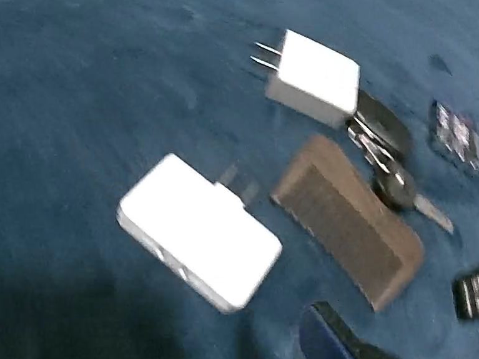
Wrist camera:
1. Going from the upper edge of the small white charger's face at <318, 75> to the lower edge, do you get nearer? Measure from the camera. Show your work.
Normal (right, down, forward): x=0.27, y=-0.30, z=-0.91
Result: Yes
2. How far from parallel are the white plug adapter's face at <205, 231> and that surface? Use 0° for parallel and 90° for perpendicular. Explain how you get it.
Normal (right, down, forward): x=0.32, y=-0.44, z=-0.84
Other normal: x=0.27, y=-0.30, z=-0.91
Result: 10°
